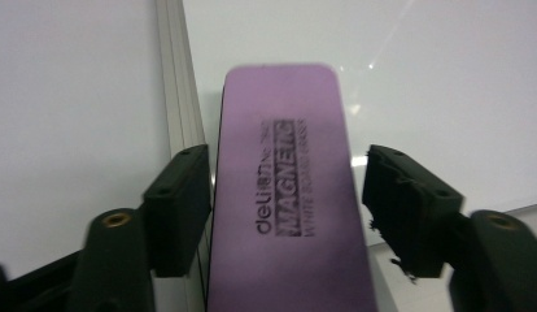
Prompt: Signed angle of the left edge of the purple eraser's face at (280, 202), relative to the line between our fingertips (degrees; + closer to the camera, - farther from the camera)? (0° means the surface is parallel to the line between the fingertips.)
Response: 0

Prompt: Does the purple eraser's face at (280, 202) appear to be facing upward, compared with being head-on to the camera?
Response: yes

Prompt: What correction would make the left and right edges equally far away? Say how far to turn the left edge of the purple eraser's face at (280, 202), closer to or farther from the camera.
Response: turn it farther from the camera by 4°

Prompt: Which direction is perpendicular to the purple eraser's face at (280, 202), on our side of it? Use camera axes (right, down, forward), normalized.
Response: [0.03, -0.44, -0.90]

